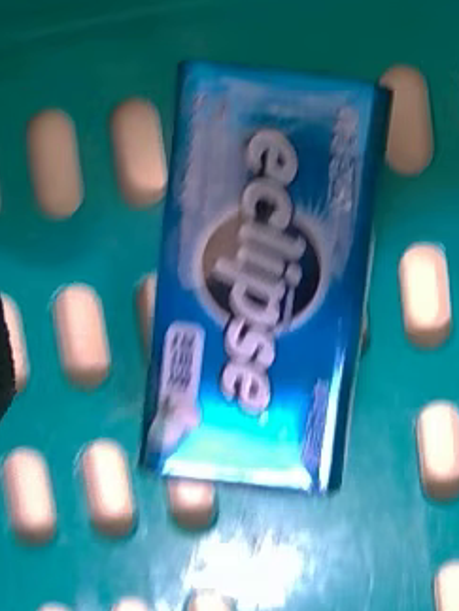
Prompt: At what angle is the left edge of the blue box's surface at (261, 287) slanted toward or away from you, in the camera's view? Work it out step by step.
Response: Normal (right, down, forward): x=-0.13, y=0.16, z=-0.98
Result: away from me by 5°

